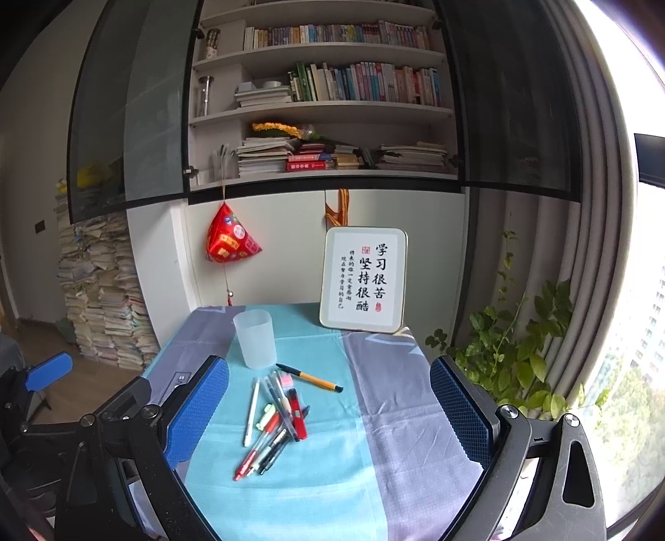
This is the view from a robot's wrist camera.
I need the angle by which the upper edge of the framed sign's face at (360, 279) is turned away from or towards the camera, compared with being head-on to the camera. away by 5°
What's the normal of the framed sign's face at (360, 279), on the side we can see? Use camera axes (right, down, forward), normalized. x=-0.24, y=-0.12, z=-0.96
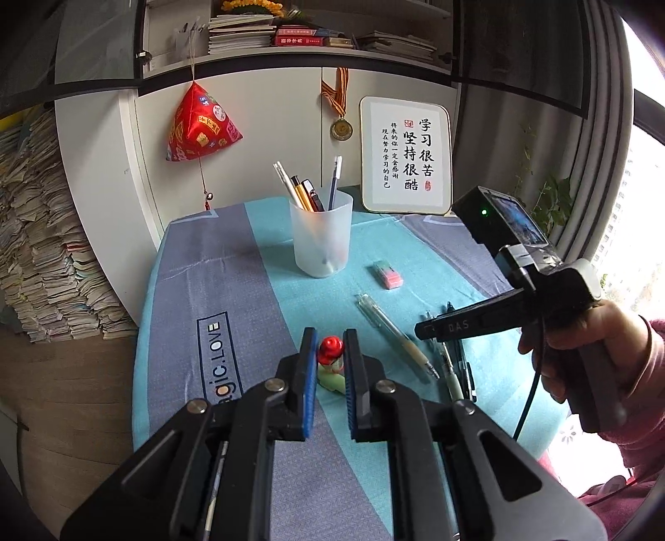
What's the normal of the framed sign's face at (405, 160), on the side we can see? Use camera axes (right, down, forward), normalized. x=0.06, y=0.24, z=-0.97
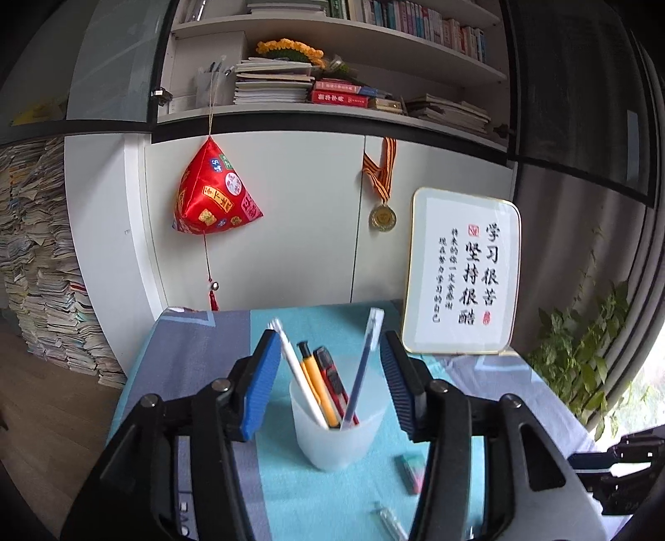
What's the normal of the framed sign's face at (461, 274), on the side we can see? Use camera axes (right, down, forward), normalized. x=-0.07, y=-0.01, z=-1.00
